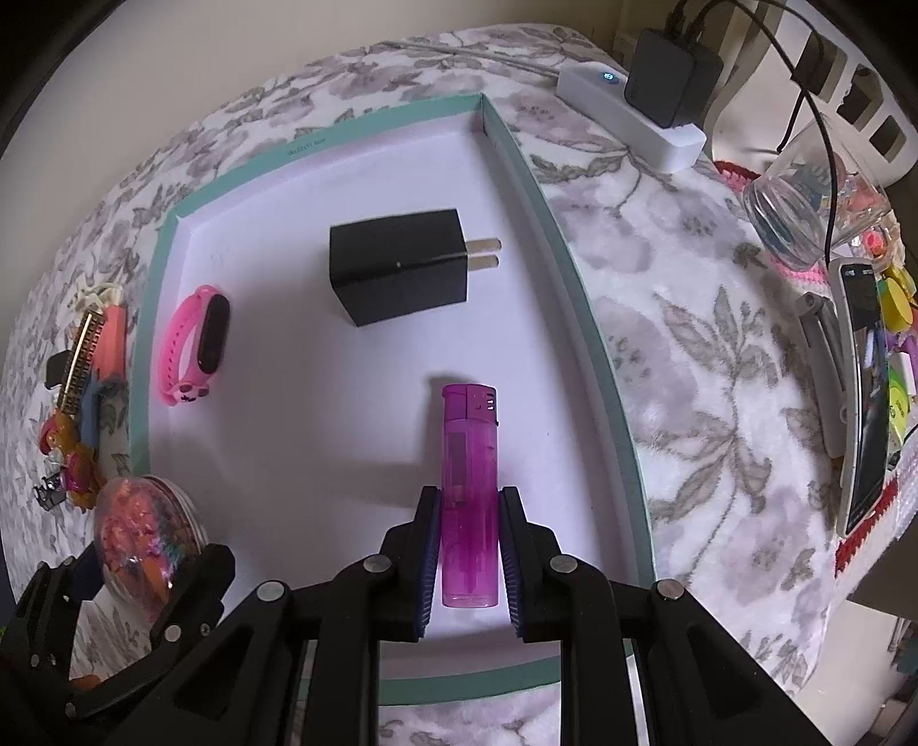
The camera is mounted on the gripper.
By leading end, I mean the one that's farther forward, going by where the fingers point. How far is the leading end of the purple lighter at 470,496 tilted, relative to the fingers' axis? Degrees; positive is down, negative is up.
-56
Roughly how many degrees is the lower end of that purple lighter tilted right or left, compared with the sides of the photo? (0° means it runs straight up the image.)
1° left.
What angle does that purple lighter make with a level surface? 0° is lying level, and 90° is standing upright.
8°.
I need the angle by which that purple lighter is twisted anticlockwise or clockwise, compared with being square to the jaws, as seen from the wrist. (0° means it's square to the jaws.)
1° clockwise.
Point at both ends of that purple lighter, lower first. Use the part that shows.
468,607 and 471,384
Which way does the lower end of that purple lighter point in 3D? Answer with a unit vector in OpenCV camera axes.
(-0.02, 0.91, -0.41)
